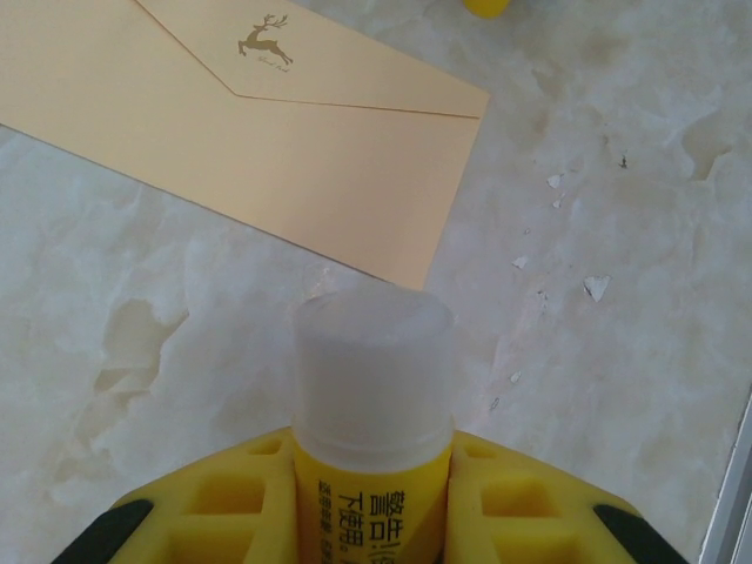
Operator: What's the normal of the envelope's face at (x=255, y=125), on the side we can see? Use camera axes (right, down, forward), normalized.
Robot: (0.19, -0.14, -0.97)
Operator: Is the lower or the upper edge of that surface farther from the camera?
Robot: The upper edge.
